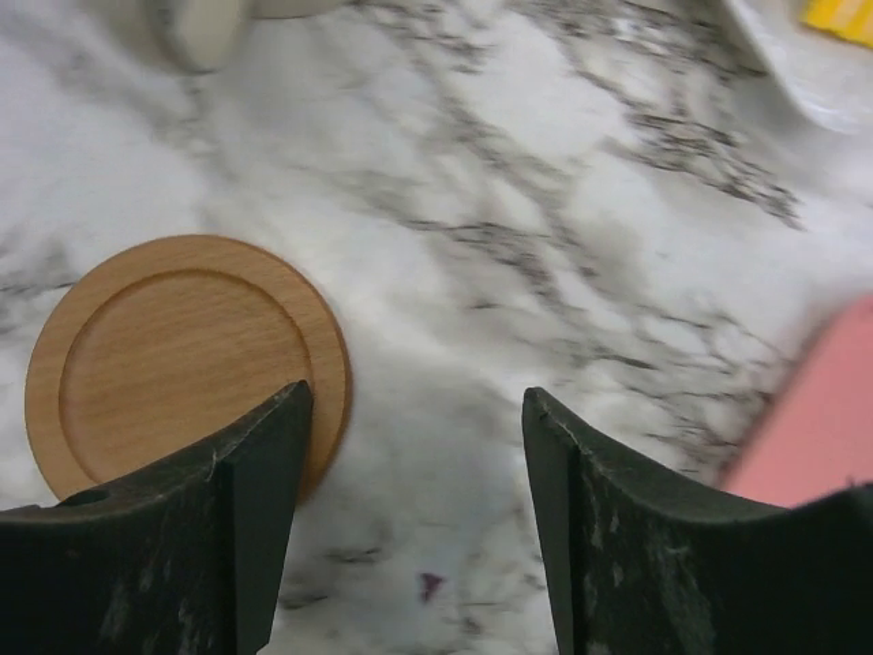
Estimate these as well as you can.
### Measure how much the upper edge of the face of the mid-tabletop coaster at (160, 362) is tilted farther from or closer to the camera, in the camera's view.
Farther by 4 degrees

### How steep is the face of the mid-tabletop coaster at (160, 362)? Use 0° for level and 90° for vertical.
1 degree

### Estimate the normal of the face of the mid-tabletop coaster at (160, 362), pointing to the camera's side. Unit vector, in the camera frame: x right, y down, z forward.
[0.08, -0.12, -0.99]

